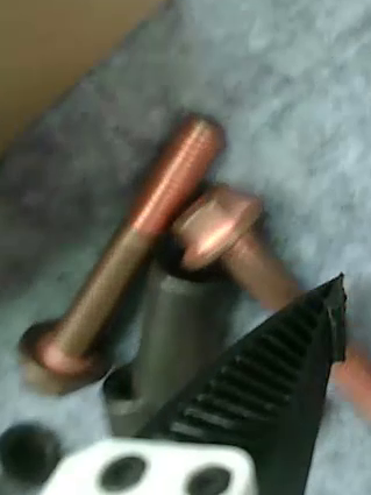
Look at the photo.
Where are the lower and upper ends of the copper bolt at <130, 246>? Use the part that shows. <39, 391> and <210, 120>
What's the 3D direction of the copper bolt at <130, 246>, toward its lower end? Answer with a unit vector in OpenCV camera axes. x=-0.47, y=0.75, z=0.47
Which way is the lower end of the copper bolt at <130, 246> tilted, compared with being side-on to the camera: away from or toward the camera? away from the camera
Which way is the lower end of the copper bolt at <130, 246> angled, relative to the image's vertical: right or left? left
